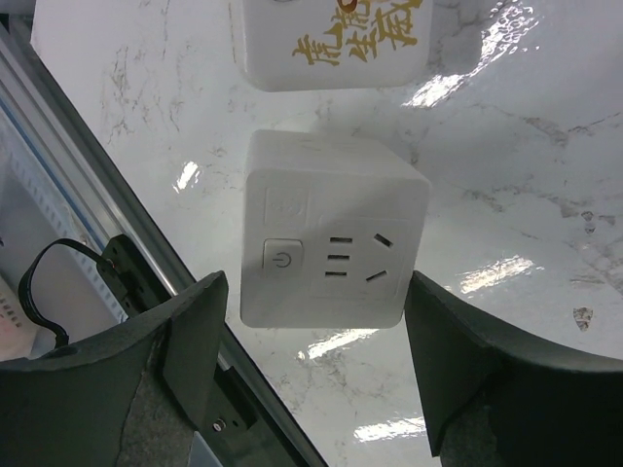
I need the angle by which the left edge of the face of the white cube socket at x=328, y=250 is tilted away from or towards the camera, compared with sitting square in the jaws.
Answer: 5 deg towards
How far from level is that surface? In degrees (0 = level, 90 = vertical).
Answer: 38 deg
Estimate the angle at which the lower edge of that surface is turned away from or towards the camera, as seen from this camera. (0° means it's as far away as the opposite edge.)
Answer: 28 deg away
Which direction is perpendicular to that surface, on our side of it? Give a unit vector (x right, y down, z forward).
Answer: x=0.08, y=0.43, z=-0.90
